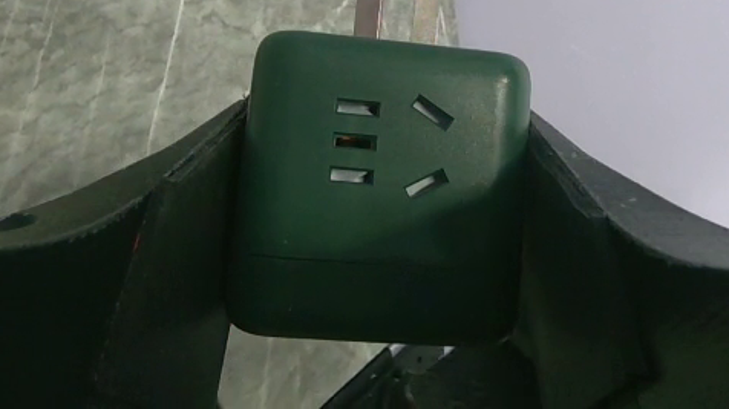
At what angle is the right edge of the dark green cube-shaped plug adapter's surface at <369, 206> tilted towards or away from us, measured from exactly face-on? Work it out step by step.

Normal (right, down, forward): (0.03, 0.12, -0.99)
Result: Away from us by 2°.

